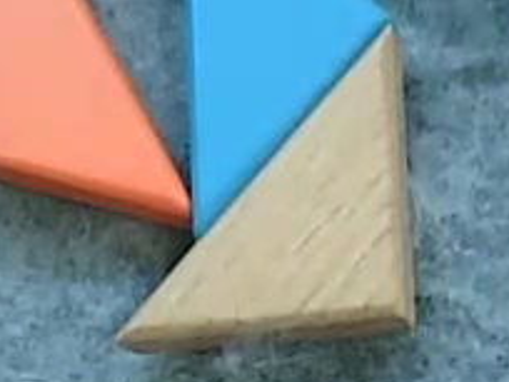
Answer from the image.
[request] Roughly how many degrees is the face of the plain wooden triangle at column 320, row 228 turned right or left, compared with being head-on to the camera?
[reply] Left by 14°.
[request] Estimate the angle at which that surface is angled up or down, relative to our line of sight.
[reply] Up by 21°.
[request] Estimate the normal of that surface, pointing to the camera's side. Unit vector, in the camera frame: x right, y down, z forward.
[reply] [-0.28, -0.37, -0.88]
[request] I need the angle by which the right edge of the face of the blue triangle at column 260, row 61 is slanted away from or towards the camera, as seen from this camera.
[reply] Towards by 16°.
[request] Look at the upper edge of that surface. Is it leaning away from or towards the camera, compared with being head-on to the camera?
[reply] Away.
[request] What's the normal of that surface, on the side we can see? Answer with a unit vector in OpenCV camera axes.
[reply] [-0.26, -0.33, -0.91]
